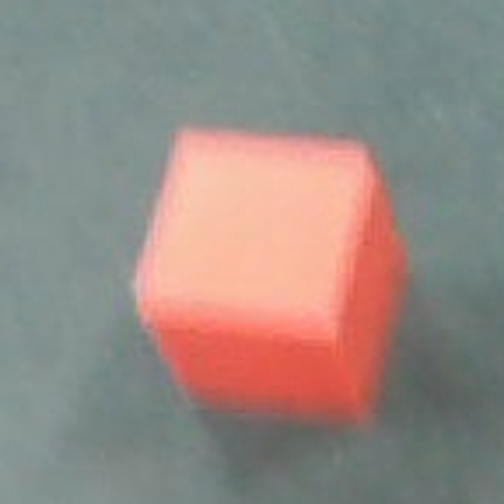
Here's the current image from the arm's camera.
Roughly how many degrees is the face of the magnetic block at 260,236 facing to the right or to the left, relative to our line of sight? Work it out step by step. Normal (right, down, forward): [-0.21, -0.57, -0.80]
Result: Left by 15 deg
